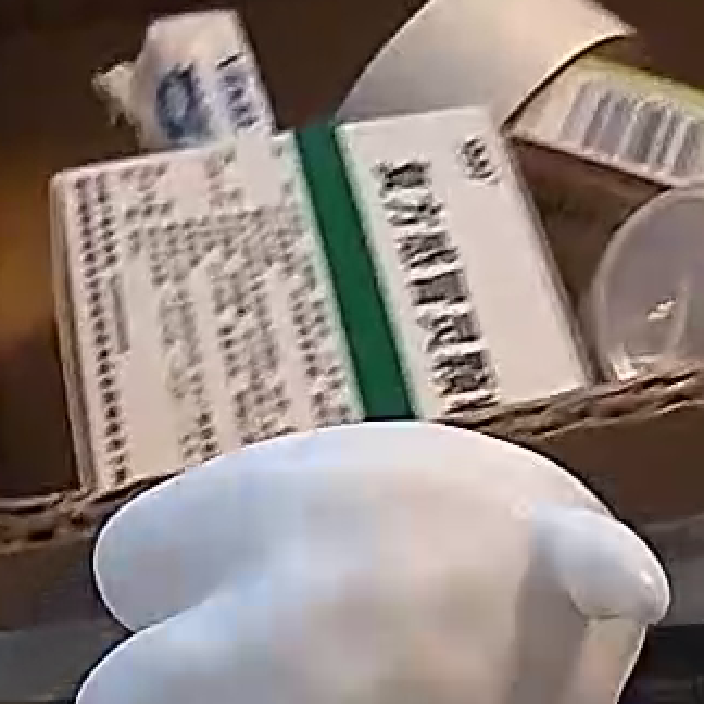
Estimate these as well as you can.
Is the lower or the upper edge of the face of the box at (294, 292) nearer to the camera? the lower edge
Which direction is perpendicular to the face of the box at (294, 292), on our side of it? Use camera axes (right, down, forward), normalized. [-0.09, -0.60, -0.80]
